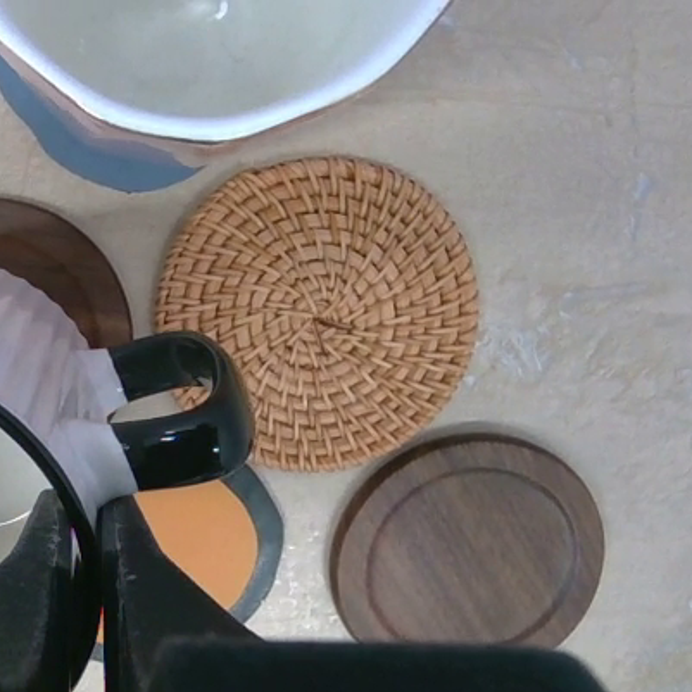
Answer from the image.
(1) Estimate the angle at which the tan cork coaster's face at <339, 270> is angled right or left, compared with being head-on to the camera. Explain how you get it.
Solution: Normal (right, down, forward): [0.28, 0.14, -0.95]
Result: right by 16 degrees
